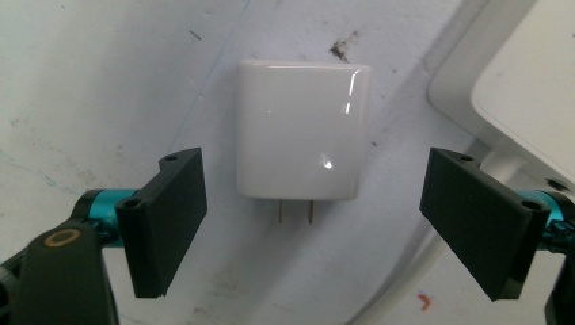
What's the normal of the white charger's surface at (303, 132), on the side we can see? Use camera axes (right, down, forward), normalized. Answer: x=-0.01, y=0.19, z=-0.98
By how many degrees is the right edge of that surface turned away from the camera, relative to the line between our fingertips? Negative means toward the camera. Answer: 0
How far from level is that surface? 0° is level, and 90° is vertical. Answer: 4°
